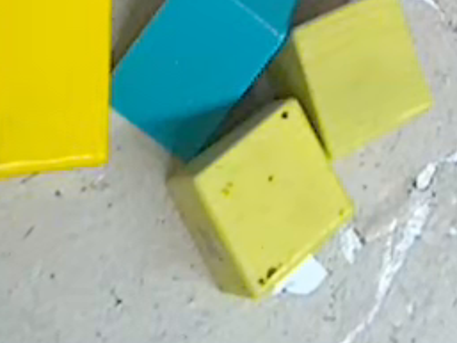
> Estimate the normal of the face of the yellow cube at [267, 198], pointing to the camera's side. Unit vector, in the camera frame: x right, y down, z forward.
[0.25, -0.02, -0.97]
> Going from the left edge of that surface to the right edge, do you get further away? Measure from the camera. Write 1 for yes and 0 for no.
1
